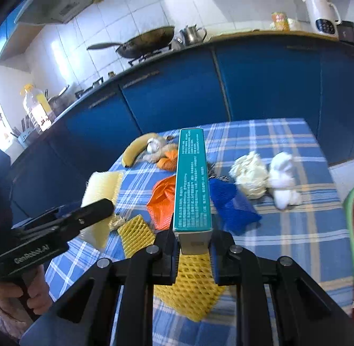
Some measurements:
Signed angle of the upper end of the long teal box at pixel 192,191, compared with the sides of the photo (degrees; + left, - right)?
1
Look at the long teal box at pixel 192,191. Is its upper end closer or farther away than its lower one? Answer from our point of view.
farther away
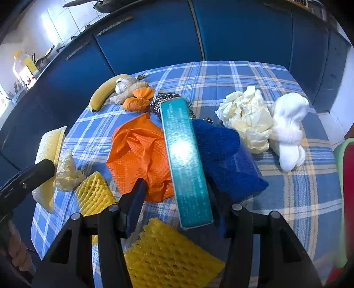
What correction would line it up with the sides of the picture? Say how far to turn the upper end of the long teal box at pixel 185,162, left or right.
turn it right by 12 deg
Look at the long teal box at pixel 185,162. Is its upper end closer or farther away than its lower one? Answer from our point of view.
farther away
